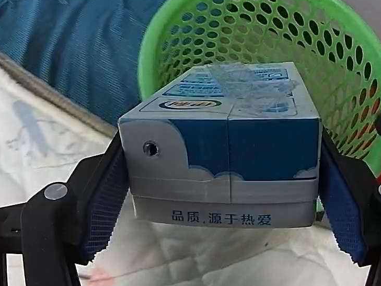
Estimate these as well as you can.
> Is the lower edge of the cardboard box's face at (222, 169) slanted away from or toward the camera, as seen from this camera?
Away.
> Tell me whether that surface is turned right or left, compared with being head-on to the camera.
Left.
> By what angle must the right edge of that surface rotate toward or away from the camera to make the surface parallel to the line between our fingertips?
Turn it away from the camera by 12°.
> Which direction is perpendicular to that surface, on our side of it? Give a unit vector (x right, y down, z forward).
(-0.28, 0.37, -0.89)
